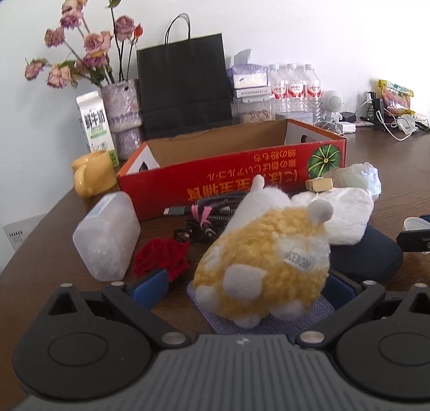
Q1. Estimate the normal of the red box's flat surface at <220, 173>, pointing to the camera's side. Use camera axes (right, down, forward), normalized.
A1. x=0.12, y=0.48, z=-0.87

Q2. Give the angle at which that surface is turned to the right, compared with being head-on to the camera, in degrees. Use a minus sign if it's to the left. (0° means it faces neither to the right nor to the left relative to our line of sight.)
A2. 9

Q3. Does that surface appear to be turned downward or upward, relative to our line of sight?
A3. downward

